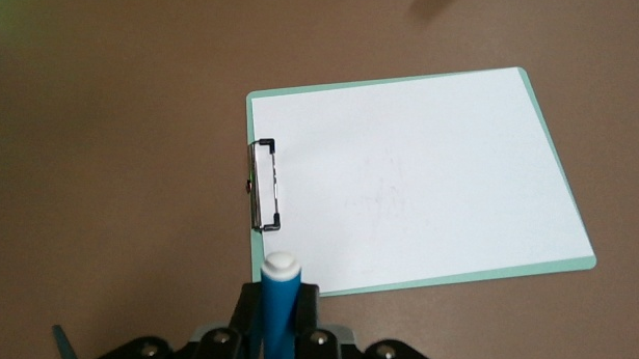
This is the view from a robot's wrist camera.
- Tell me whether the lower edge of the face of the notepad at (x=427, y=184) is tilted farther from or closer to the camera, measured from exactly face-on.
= closer
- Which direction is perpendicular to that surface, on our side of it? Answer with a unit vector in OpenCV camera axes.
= (0.00, -0.37, -0.93)
